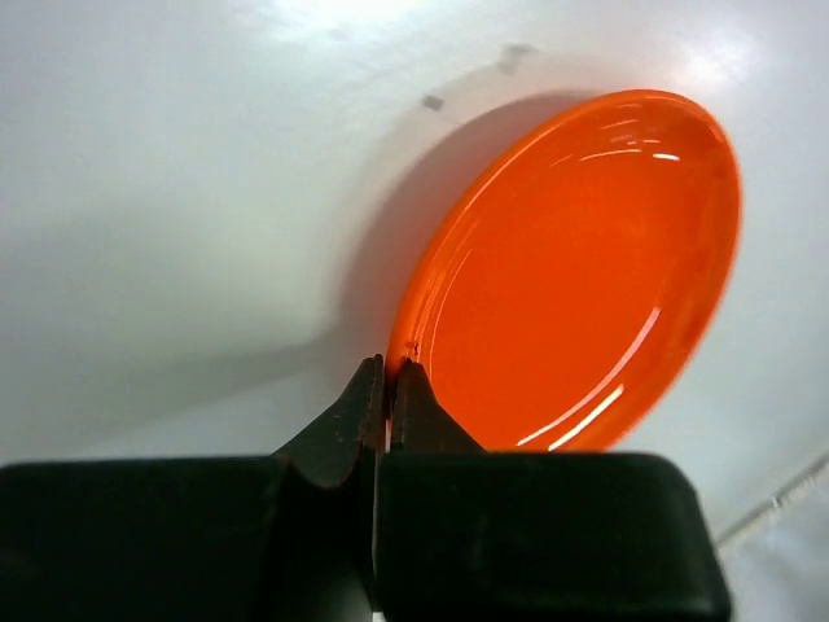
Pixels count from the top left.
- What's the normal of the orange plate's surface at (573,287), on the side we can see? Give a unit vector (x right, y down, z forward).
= x=0.37, y=0.39, z=-0.84
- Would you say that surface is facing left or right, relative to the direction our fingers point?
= right
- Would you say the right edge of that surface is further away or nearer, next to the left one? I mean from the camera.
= further away
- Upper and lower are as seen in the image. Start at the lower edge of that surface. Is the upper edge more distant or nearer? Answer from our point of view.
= nearer
